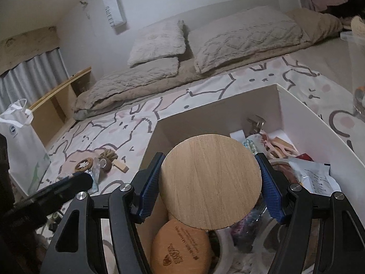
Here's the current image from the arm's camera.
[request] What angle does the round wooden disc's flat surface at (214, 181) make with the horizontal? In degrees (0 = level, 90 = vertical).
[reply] 24 degrees
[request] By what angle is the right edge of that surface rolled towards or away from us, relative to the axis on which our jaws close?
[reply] towards us by 3 degrees
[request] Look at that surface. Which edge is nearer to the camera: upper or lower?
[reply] the lower edge
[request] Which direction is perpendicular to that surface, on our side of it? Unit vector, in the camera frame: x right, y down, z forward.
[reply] [-0.20, -0.48, -0.85]
